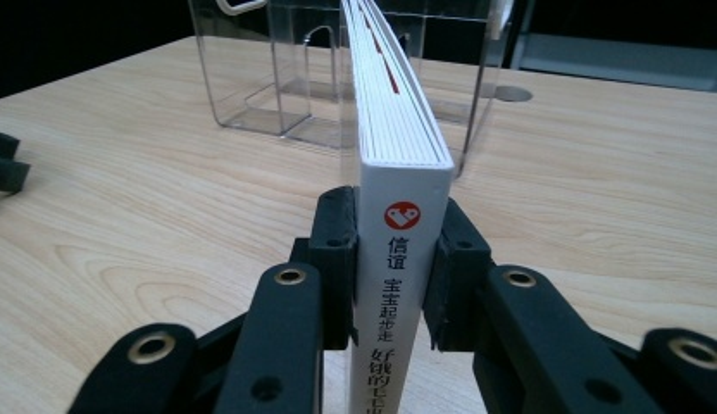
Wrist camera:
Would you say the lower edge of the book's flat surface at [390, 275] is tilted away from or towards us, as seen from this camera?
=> Away.
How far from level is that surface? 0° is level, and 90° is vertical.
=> 84°.
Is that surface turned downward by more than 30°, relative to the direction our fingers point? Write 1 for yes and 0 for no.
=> 0
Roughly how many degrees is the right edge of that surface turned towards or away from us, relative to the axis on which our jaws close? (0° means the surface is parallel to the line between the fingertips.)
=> Away by 1°.
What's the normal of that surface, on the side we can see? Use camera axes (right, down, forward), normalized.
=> x=0.04, y=0.53, z=-0.85
